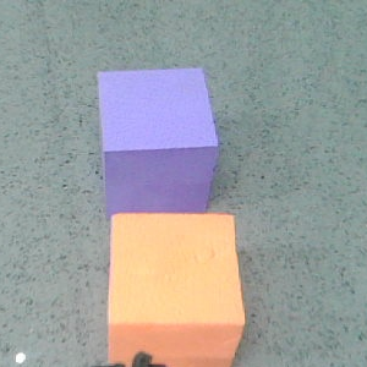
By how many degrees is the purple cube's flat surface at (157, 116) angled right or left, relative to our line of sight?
4 deg right
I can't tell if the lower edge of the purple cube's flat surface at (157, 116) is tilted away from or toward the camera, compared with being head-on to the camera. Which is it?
toward
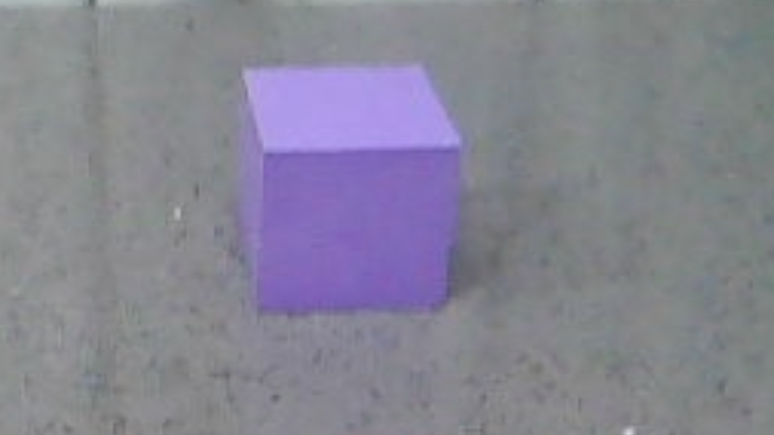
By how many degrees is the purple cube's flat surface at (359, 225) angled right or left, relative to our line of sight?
12 deg right
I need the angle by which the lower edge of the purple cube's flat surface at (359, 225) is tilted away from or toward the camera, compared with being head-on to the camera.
33 deg away
